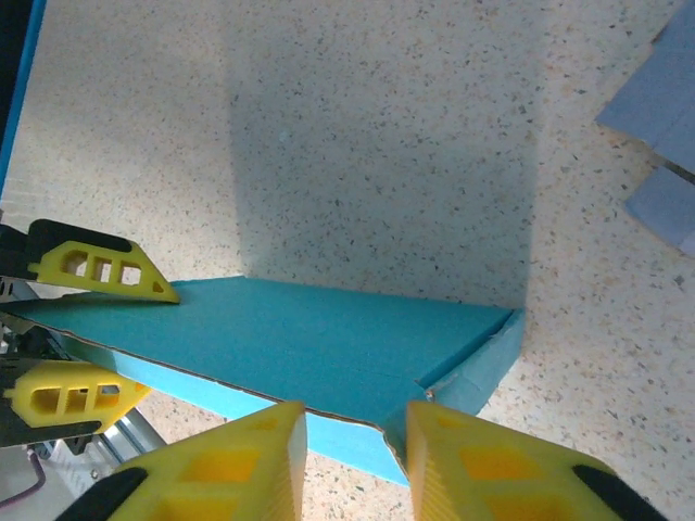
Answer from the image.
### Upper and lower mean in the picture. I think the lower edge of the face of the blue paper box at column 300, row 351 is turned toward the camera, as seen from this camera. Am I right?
Yes.

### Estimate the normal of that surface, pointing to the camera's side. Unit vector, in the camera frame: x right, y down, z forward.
(0.01, -0.99, -0.11)

